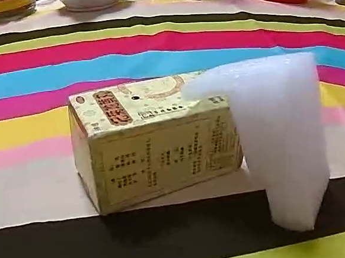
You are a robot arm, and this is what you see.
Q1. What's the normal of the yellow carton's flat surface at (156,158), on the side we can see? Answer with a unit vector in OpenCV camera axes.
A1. [0.40, 0.44, -0.80]

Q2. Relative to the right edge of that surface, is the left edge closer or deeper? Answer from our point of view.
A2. closer

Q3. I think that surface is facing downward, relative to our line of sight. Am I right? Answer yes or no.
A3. yes

